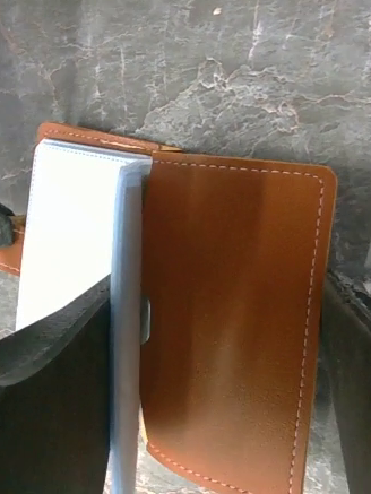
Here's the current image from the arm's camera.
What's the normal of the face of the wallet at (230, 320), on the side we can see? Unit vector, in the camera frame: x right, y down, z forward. x=-0.44, y=0.10, z=-0.89
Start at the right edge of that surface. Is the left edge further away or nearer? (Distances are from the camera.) Further away
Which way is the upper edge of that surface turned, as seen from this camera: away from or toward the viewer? Toward
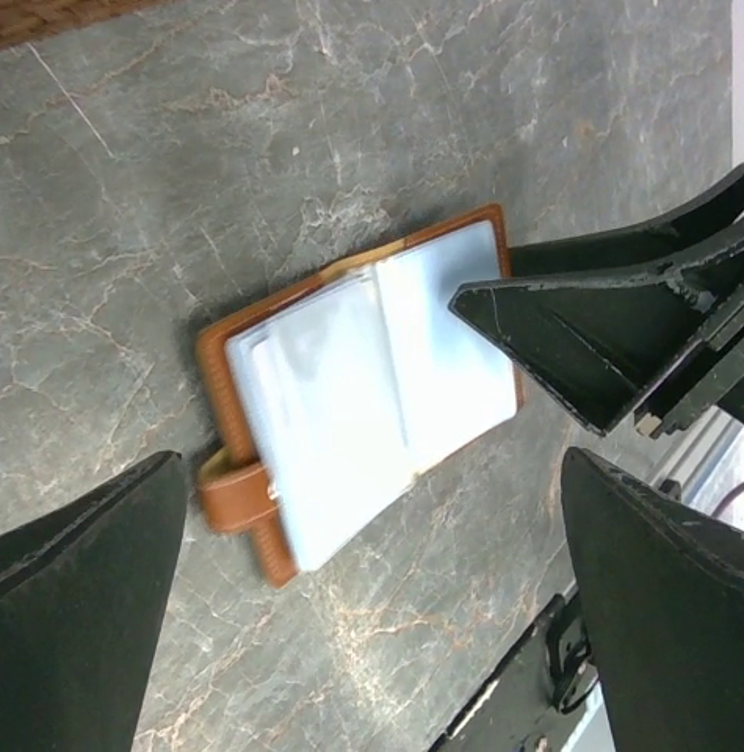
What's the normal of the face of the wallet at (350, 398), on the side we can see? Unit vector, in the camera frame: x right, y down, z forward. x=0.70, y=0.14, z=-0.71
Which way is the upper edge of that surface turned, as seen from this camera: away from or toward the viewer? Toward
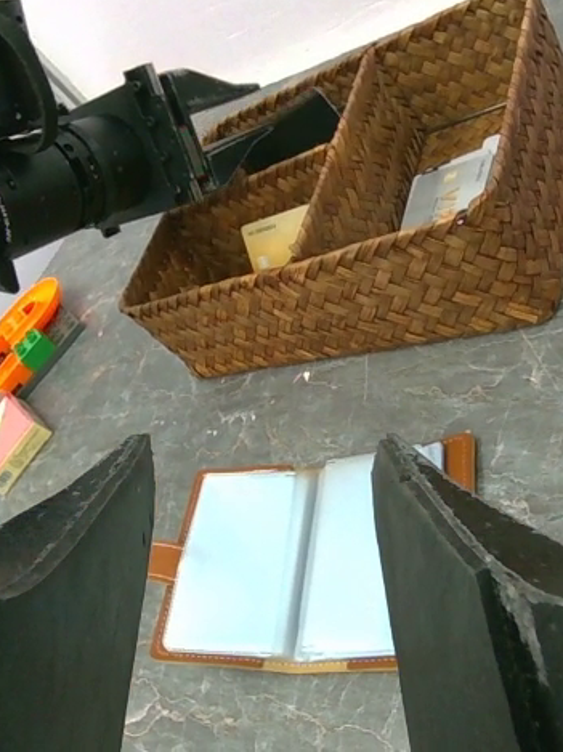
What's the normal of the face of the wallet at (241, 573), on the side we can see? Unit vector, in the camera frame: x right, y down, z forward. x=-0.24, y=-0.63, z=-0.74
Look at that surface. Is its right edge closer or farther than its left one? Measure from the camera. Closer
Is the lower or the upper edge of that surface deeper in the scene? Upper
